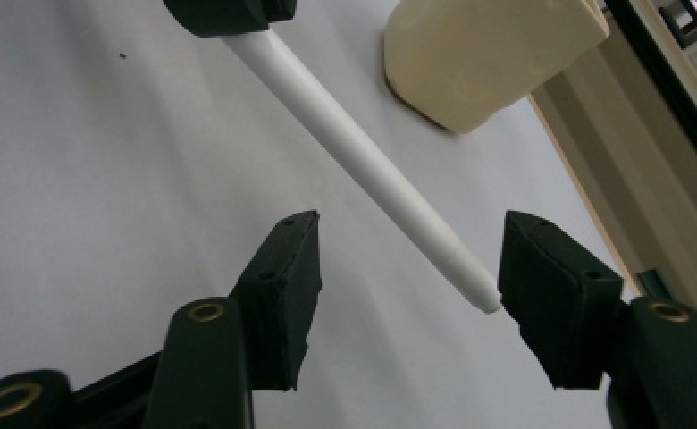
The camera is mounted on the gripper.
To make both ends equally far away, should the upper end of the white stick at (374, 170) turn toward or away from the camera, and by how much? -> Turn it 11° away from the camera.
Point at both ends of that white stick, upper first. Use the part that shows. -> (239, 22) and (498, 307)
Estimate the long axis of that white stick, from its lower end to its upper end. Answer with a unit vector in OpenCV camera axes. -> x=-0.68, y=-0.71, z=-0.20
